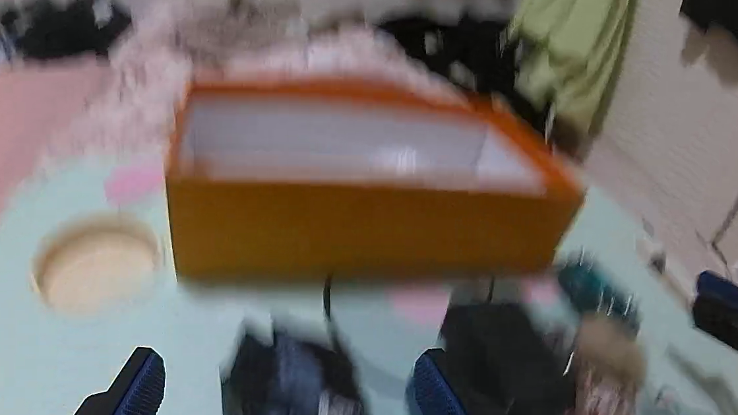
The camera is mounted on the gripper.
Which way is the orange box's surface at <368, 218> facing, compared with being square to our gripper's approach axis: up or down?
Down

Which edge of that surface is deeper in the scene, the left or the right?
The right edge

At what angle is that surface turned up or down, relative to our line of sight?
40 degrees down

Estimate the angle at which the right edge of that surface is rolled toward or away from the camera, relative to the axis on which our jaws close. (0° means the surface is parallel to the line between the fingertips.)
6 degrees away from the camera

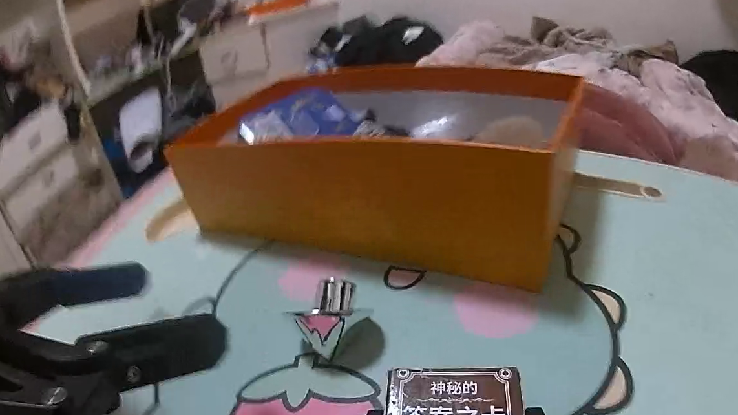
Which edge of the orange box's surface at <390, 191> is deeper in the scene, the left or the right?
The left edge

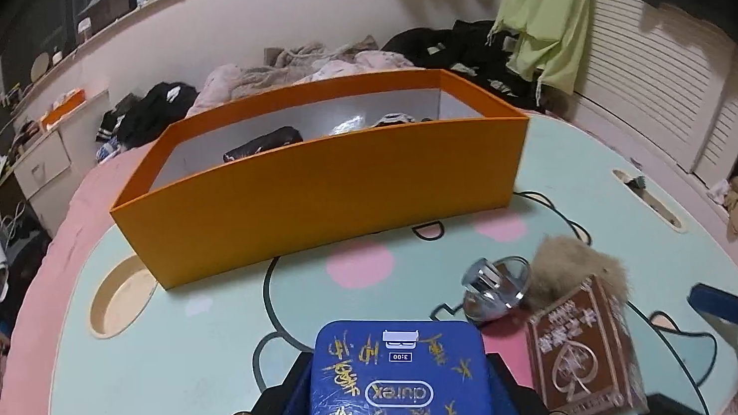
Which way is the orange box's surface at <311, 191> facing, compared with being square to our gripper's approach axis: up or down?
Down

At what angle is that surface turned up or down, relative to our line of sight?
34 degrees down

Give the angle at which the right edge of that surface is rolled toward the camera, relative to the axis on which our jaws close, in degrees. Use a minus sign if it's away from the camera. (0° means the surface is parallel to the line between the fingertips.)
-18

